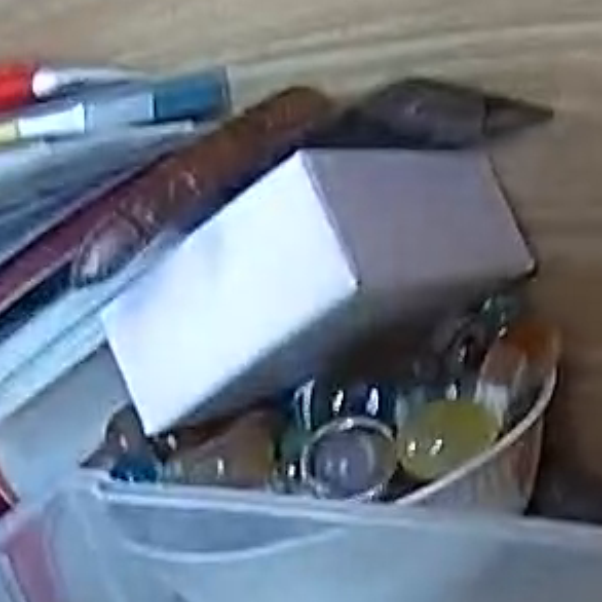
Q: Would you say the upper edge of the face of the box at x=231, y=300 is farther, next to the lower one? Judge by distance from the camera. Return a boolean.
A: false
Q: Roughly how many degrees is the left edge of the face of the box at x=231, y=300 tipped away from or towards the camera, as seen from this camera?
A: 41 deg away
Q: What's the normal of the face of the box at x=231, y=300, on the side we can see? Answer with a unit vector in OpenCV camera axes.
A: (-0.60, 0.17, -0.78)
